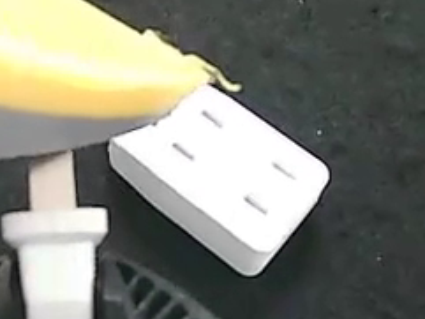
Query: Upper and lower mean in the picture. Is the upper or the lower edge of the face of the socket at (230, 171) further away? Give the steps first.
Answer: Normal (right, down, forward): (0.16, -0.39, -0.91)
Result: upper
